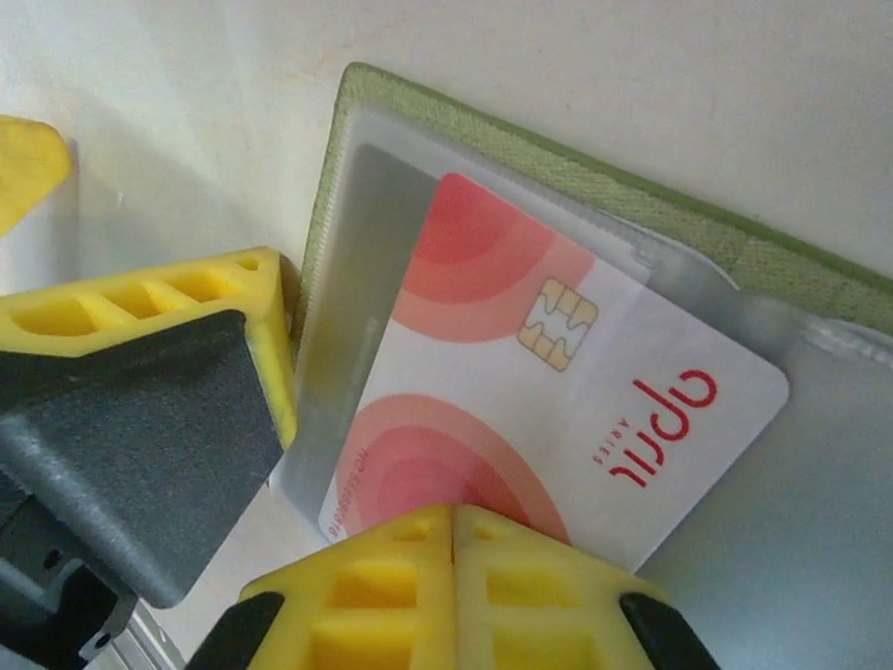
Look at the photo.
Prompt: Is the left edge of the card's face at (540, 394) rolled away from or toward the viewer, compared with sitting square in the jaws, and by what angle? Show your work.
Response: Normal (right, down, forward): [-0.57, 0.22, -0.79]
Line between the fingertips: [1.00, 0.01, 0.00]
Result: Away from the viewer by 35 deg

